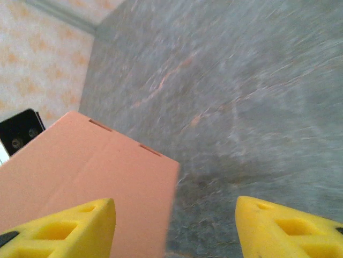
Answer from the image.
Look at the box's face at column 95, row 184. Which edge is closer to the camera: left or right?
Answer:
Left.
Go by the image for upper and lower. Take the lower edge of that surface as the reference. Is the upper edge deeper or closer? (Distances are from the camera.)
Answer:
Deeper.
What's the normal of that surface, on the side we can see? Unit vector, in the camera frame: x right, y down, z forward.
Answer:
(0.45, -0.70, -0.56)
